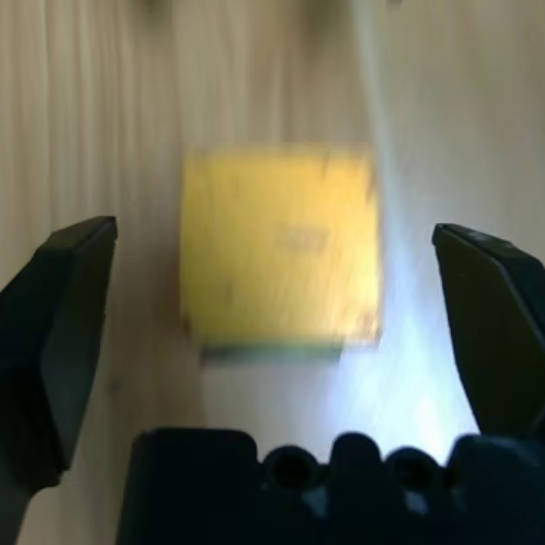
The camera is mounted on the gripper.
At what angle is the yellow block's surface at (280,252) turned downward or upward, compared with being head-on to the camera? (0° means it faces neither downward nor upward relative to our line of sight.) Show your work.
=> Normal (right, down, forward): (-0.03, -0.12, -0.99)
Result: 9° up
